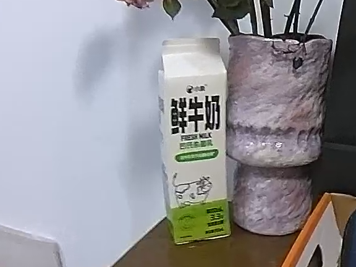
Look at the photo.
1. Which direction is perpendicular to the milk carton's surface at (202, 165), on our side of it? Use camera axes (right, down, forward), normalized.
x=0.14, y=0.22, z=-0.96
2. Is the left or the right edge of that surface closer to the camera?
the left edge
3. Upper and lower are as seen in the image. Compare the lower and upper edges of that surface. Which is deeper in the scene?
the lower edge
